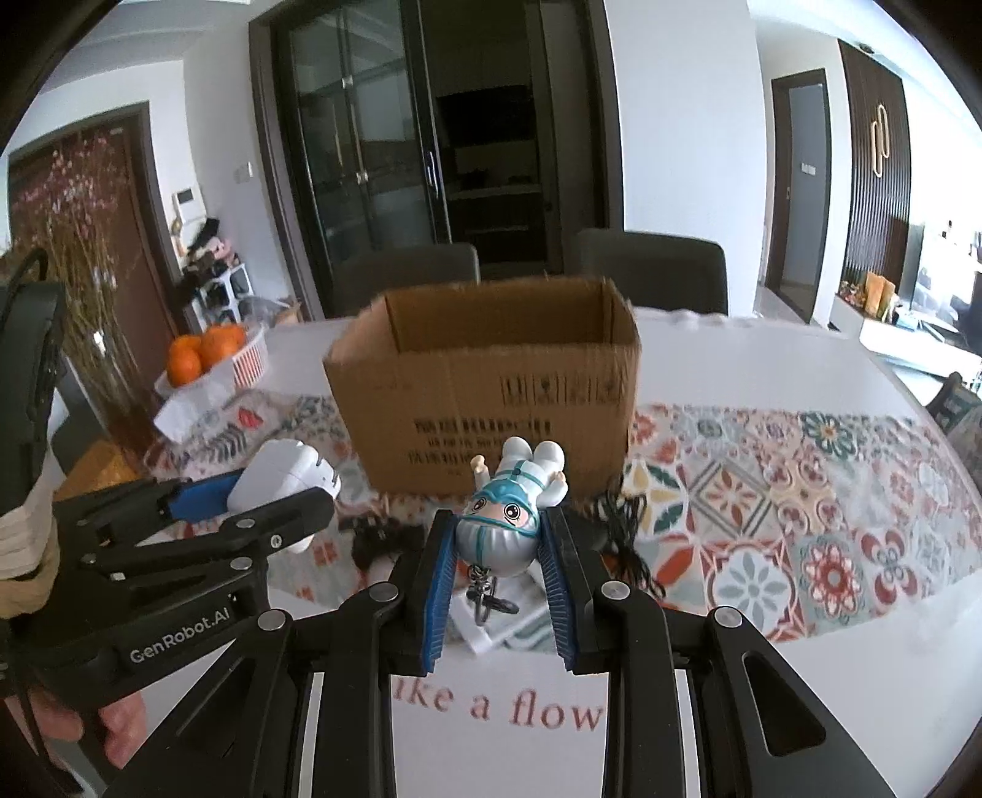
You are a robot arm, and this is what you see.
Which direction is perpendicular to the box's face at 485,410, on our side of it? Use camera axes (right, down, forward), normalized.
[-0.12, 0.60, -0.79]
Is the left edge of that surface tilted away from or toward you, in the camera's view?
Away.
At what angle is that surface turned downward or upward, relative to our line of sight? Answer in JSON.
{"direction": "down", "degrees": 39}
